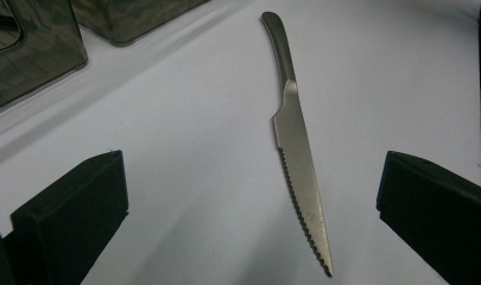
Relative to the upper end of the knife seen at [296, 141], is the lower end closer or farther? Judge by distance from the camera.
Closer
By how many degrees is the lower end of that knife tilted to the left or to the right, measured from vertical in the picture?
Right by 9°
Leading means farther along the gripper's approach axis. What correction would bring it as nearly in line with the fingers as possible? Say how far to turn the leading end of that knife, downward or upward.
Turn it down by 37°
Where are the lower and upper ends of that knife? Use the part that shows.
[317, 276] and [274, 9]
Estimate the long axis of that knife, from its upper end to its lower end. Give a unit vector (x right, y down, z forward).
x=0.01, y=0.81, z=-0.58
